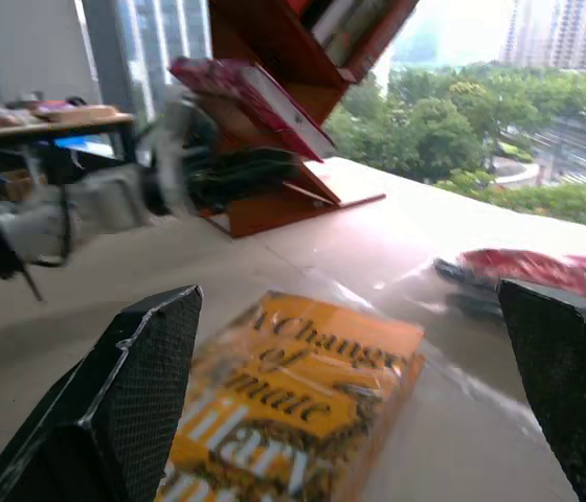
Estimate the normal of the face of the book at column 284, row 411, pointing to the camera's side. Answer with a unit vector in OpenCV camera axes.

[-0.02, -0.91, -0.41]

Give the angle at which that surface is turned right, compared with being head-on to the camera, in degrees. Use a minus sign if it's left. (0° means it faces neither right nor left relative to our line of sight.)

-3

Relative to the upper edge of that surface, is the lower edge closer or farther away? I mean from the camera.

closer

